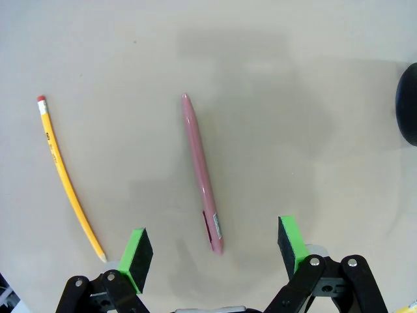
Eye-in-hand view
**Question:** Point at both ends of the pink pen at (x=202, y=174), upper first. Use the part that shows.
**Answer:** (x=185, y=93) and (x=219, y=254)

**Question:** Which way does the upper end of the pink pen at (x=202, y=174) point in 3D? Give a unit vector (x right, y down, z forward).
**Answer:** x=-0.19, y=-0.94, z=-0.27

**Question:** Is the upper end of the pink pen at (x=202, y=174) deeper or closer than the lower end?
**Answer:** closer

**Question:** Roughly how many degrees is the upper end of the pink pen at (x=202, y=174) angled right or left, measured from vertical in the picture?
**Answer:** 12 deg left

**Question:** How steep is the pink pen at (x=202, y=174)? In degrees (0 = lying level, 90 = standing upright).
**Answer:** 0 deg

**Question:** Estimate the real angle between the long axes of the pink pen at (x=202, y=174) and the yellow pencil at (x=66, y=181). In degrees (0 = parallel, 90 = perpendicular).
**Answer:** 3 deg

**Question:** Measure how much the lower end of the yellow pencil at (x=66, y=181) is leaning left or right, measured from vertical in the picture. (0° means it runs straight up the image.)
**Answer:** 22 deg right

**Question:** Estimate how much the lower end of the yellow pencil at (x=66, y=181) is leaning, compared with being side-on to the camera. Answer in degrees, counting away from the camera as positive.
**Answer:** 12

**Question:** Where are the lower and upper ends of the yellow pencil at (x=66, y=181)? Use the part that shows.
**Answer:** (x=104, y=262) and (x=39, y=96)

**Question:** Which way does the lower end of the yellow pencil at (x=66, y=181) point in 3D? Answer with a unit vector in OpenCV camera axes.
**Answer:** x=0.23, y=0.93, z=0.27

